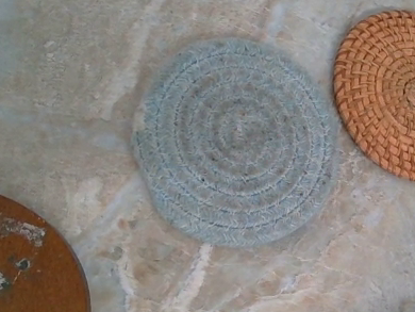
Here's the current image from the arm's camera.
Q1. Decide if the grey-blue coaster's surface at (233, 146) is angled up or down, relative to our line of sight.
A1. up

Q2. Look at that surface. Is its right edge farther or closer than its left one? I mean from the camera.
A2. farther

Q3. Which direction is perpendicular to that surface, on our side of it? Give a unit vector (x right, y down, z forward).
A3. [0.10, -0.28, -0.95]

